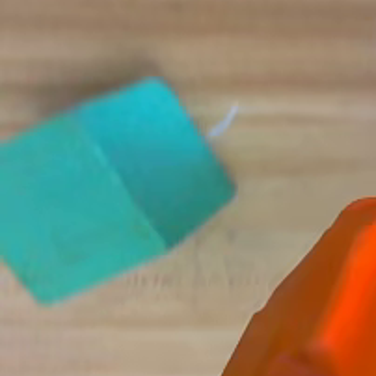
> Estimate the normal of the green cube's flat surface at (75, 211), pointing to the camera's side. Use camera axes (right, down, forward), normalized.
[-0.44, 0.34, -0.83]
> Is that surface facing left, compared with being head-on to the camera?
yes
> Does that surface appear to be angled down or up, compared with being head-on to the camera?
down
